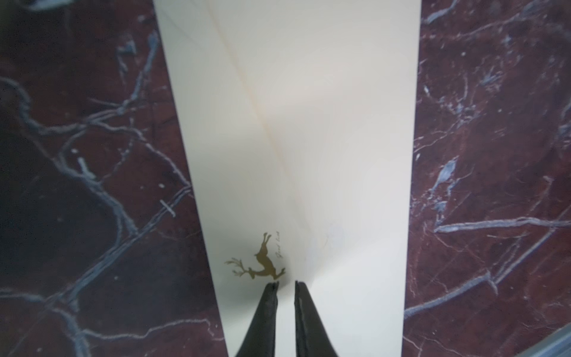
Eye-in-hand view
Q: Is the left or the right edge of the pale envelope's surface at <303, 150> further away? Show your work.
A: Normal (right, down, forward): (0.16, 0.24, -0.96)
Result: right
